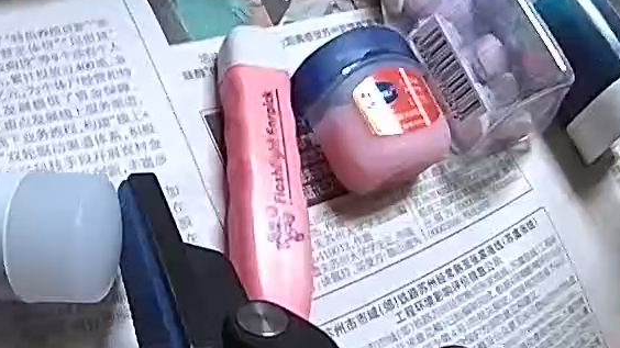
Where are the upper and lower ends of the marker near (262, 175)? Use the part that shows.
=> (241, 29) and (277, 321)
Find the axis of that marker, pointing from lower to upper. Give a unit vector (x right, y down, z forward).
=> x=-0.16, y=-0.88, z=0.45
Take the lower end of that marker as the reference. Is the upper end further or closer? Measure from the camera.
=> further
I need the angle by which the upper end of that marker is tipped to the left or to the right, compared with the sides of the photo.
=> left by 7 degrees
